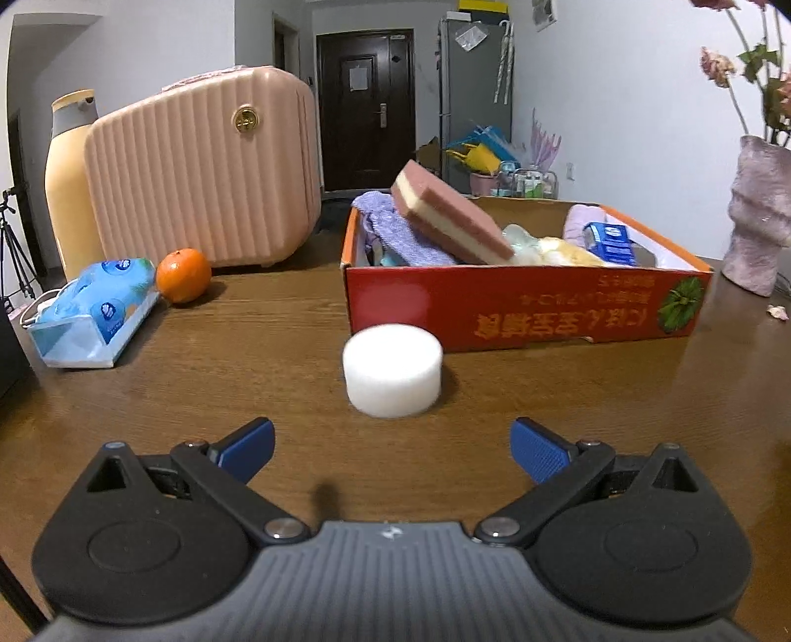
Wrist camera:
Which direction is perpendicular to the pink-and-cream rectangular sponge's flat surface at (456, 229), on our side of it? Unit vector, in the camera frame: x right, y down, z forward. (0.13, 0.63, -0.77)
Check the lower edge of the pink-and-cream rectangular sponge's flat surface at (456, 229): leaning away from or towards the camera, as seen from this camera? away
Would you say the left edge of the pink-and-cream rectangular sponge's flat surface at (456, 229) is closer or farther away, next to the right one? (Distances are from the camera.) closer
